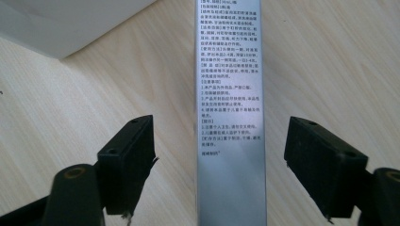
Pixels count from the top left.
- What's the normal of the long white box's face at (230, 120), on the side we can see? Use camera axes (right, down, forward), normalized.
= [0.07, -0.07, -1.00]
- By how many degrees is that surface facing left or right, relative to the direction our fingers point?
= 4° right.
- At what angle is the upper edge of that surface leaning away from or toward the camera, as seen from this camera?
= 2° away from the camera.
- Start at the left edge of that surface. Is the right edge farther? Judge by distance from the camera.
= Yes.
